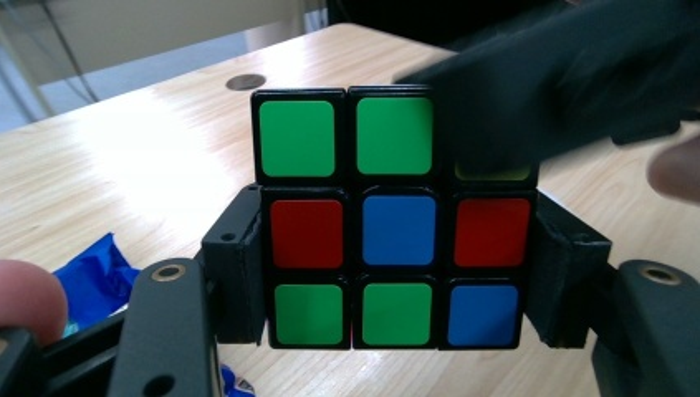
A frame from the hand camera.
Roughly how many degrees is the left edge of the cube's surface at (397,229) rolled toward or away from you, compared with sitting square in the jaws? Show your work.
Normal (right, down, forward): (-0.07, 0.24, -0.97)
Line between the fingertips: (1.00, 0.00, 0.00)
Result: away from me by 4°
